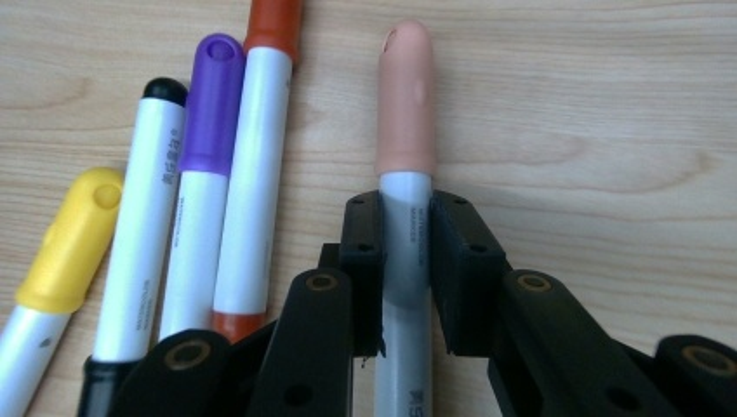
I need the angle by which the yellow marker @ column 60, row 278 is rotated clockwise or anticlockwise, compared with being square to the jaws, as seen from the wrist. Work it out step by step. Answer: Ends: upper column 102, row 166; lower column 6, row 415
Axis, lower to upper (right, down, forward): x=0.33, y=-0.94, z=0.03
Fingers: x=-0.01, y=-0.31, z=0.95
Result: 20 deg clockwise
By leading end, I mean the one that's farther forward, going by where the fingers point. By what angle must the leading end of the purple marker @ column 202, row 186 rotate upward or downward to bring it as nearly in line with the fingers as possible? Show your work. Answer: Ends: upper column 220, row 33; lower column 186, row 339
Axis, lower to upper (right, down, forward): x=0.06, y=-0.99, z=0.11
Fingers: x=-0.01, y=-0.31, z=0.95
Result: Turn it 66 deg down
